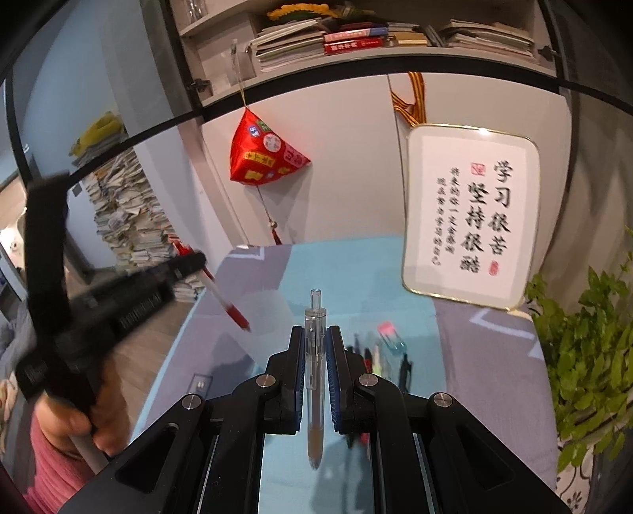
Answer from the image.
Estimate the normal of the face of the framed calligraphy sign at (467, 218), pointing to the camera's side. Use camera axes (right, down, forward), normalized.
x=-0.52, y=0.25, z=-0.82

